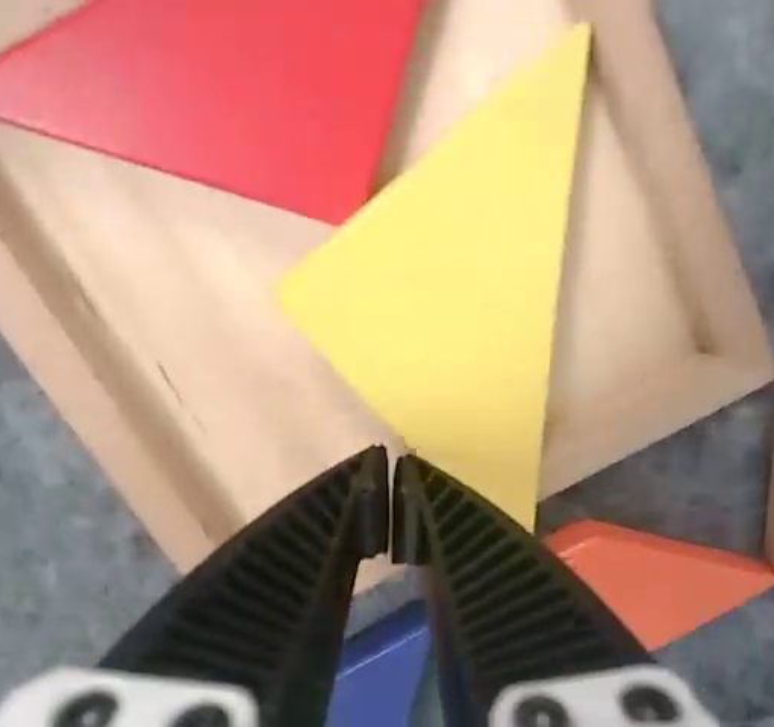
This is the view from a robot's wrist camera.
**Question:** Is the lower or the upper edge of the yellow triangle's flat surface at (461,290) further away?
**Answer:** the lower edge

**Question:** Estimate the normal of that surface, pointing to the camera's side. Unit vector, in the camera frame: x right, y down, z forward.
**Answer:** [0.03, 0.27, -0.96]

